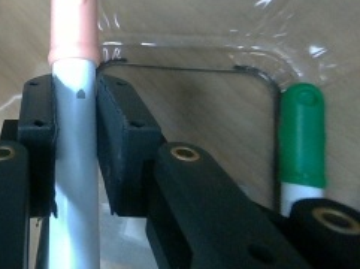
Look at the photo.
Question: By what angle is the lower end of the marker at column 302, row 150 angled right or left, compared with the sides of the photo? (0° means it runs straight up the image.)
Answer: left by 4 deg

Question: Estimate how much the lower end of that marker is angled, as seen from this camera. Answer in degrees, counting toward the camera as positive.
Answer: 6

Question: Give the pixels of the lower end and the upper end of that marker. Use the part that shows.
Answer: column 297, row 218 and column 306, row 84

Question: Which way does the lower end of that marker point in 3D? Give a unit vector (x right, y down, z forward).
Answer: (-0.15, 0.98, -0.10)

